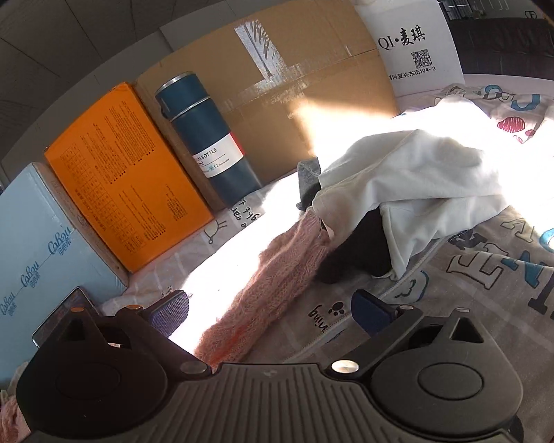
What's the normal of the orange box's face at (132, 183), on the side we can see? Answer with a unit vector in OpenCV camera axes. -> x=0.26, y=0.35, z=-0.90
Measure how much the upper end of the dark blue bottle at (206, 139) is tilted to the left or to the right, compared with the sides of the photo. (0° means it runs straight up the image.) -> to the left by 30 degrees
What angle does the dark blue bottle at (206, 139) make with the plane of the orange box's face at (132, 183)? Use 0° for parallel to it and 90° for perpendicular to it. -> 3 degrees
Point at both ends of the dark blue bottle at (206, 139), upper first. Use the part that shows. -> (172, 78) and (241, 201)
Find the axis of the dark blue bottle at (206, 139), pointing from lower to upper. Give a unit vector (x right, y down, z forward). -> x=-0.41, y=-0.78, z=-0.48
